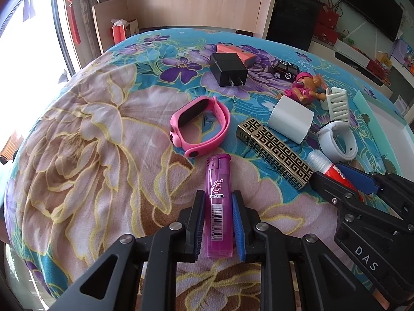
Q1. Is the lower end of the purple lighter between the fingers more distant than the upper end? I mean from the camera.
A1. nope

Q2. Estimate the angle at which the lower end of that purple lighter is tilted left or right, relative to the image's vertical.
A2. 0 deg

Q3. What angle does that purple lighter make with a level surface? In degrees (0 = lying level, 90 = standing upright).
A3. 2 deg

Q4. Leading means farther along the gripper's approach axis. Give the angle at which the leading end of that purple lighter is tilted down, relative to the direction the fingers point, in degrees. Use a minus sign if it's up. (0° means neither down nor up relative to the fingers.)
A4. -43

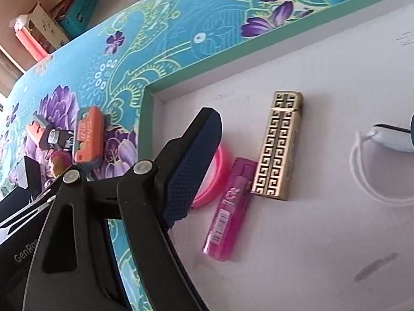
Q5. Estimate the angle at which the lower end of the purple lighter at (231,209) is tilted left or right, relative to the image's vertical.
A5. 18 deg left

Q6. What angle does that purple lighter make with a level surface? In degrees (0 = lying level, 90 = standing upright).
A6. 0 deg

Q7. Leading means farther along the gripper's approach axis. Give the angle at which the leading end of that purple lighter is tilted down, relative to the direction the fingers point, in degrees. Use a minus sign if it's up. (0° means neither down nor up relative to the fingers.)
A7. -38

